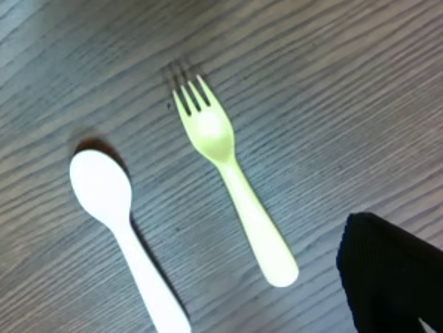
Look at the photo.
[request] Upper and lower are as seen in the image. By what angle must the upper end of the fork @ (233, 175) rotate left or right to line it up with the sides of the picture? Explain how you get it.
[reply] Ends: upper (184, 79); lower (288, 285)
Result: turn it right by 27°
